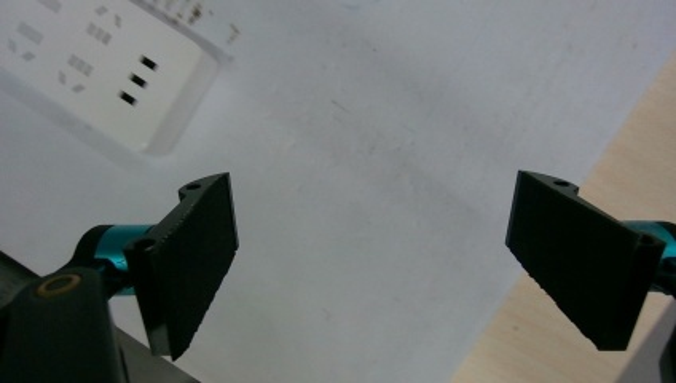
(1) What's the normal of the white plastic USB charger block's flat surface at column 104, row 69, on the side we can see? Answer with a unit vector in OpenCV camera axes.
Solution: x=-0.05, y=0.02, z=-1.00
